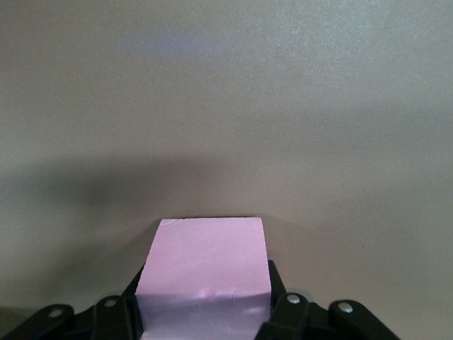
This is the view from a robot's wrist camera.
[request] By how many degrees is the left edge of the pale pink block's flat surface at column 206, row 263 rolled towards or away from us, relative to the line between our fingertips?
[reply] 0°
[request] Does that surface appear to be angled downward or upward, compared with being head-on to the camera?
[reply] up
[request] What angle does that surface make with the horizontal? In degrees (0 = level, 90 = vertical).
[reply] 82°
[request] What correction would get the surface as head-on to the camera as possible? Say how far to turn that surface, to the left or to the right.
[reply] turn it 5° right
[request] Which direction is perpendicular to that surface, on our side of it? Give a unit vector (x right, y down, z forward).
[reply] (-0.01, -0.93, -0.37)
